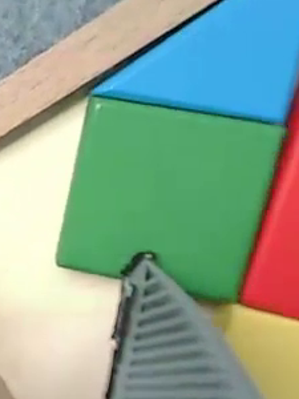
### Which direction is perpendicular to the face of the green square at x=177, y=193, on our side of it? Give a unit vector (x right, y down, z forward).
(0.17, 0.19, -0.97)

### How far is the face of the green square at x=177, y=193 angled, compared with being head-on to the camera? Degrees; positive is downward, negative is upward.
11

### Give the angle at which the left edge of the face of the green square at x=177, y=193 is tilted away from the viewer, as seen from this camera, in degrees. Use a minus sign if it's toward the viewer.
-12

